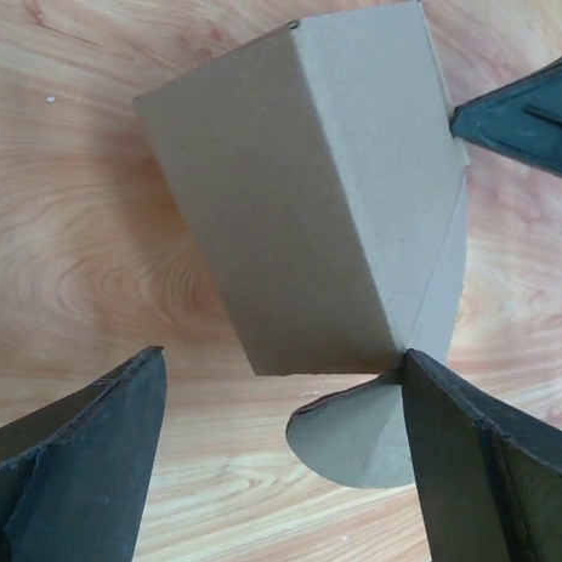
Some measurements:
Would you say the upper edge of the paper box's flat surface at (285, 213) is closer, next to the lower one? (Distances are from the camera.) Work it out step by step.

Normal (right, down, forward): [-0.28, 0.40, -0.88]
Result: Yep

